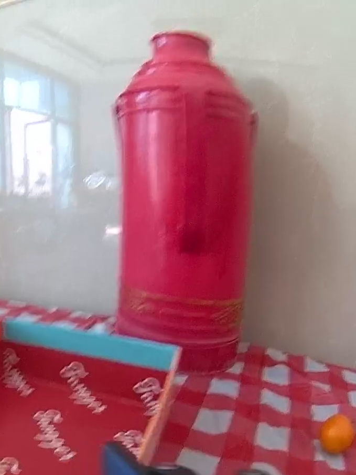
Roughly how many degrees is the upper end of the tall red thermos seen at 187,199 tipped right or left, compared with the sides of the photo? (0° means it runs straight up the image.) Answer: Right by 1°.
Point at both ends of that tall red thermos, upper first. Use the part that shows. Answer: 180,31 and 173,369
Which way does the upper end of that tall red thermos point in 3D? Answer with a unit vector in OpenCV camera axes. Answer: x=0.07, y=-0.99, z=-0.15
